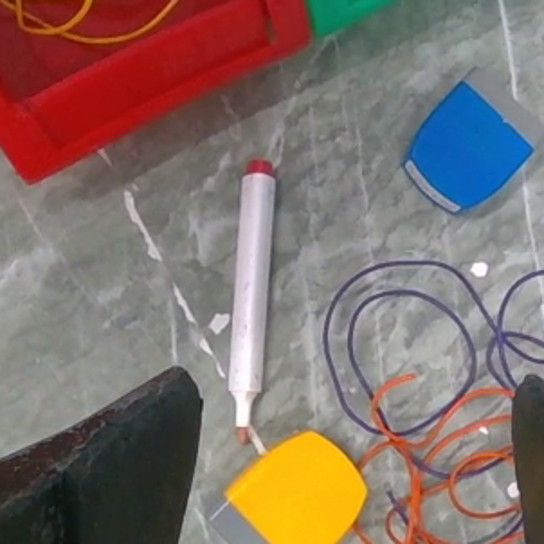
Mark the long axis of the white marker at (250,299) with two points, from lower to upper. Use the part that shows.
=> (242,440) and (259,159)
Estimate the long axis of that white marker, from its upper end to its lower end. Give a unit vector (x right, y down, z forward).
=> (-0.06, 0.99, -0.15)
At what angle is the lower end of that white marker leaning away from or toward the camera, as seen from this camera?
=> toward by 7 degrees
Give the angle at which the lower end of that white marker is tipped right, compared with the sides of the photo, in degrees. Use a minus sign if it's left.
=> -4
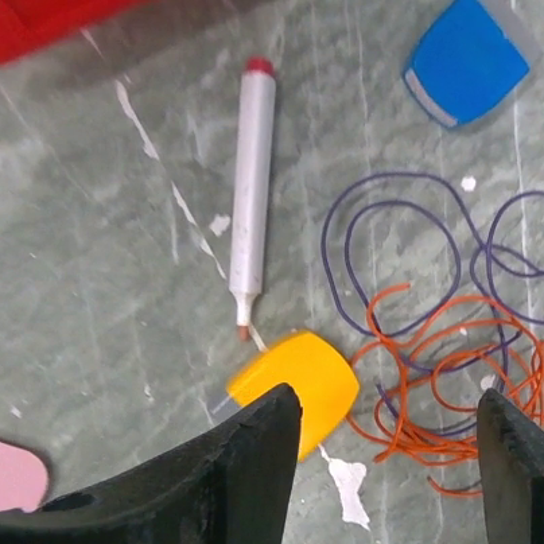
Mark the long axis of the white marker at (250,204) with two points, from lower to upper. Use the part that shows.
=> (241,340) and (260,58)
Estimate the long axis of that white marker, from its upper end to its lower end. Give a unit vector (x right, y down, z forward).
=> (-0.07, 1.00, 0.01)
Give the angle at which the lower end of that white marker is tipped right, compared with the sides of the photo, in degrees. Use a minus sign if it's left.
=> -4
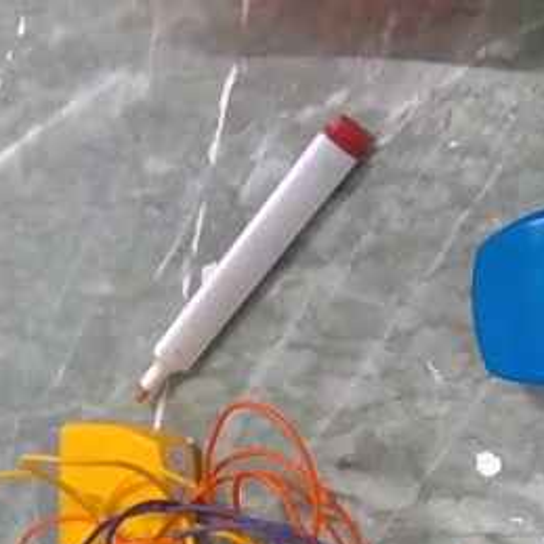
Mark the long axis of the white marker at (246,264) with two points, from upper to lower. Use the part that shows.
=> (356,122) and (140,402)
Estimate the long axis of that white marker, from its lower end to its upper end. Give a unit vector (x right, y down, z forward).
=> (0.60, -0.74, -0.30)
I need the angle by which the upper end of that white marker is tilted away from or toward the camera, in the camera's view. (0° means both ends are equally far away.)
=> toward by 19 degrees
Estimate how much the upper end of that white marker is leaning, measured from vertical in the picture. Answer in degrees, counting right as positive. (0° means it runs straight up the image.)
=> 38
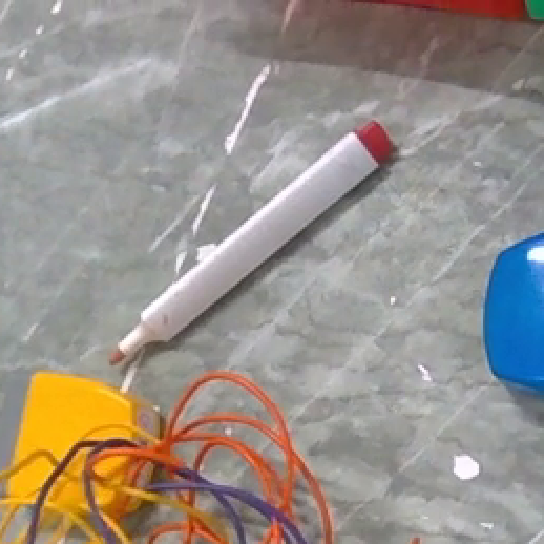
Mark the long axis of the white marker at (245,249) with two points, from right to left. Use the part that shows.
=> (386,132) and (111,361)
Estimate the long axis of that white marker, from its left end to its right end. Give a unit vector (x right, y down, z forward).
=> (0.77, -0.61, -0.16)
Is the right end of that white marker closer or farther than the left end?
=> closer
